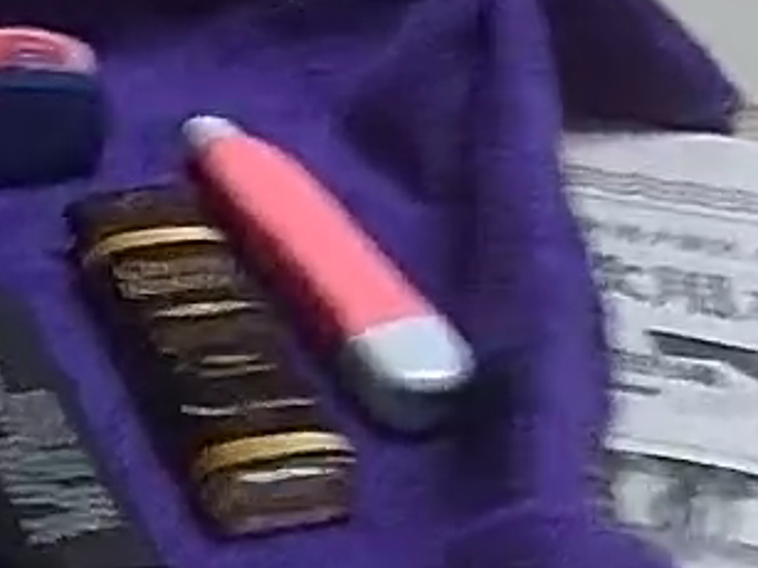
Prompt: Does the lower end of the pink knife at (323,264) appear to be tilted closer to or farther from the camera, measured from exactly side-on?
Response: closer

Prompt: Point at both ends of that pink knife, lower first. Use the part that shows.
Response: (446,416) and (194,117)

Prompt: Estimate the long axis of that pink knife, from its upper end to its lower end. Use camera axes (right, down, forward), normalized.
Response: (0.45, 0.54, -0.71)

